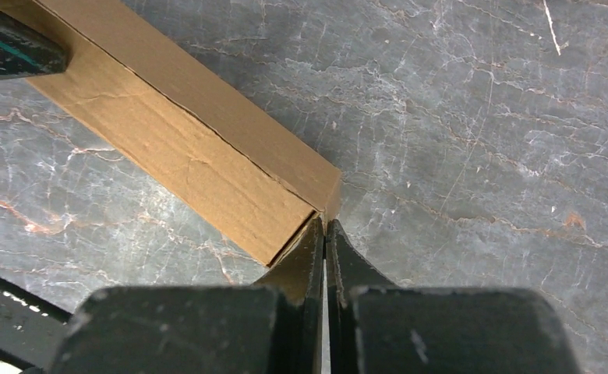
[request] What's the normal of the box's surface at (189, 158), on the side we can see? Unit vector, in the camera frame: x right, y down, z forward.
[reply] [-0.20, 0.21, -0.96]
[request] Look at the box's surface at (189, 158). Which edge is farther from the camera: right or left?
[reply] left
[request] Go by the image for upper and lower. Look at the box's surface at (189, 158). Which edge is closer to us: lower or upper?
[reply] upper
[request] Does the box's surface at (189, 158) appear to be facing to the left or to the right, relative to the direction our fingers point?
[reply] left
